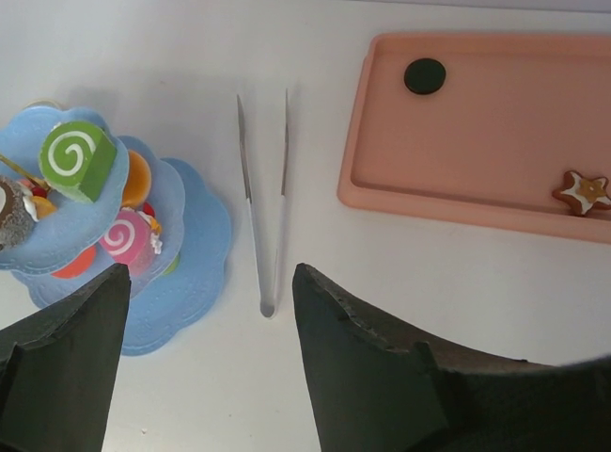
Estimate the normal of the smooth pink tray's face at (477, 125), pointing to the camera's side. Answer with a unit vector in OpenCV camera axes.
[0.00, -0.30, -0.95]
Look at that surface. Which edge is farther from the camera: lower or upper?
Upper.
